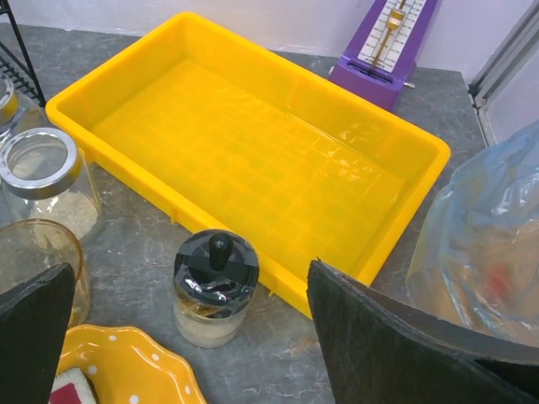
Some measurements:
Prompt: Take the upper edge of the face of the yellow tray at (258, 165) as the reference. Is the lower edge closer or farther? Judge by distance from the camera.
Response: Closer

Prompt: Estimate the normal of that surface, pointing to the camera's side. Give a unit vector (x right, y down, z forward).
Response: (0.18, -0.55, -0.82)

